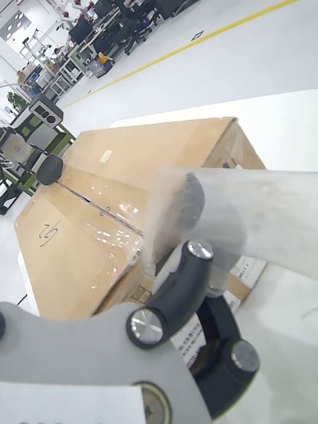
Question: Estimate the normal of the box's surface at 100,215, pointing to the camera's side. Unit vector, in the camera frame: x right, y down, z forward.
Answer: [-0.53, -0.49, -0.69]

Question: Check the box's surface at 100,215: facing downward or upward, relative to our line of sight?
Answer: upward

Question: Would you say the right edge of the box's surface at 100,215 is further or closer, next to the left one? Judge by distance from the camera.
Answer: closer

